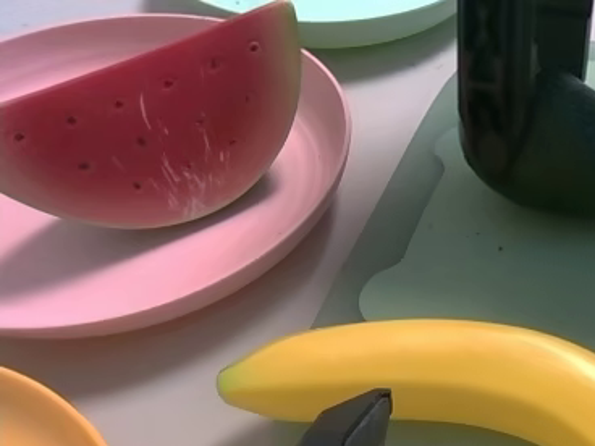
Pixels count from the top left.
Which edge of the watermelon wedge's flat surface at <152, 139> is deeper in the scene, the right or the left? the right edge
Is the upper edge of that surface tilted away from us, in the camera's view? no
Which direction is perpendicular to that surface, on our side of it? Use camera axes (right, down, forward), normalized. [0.34, 0.37, -0.87]
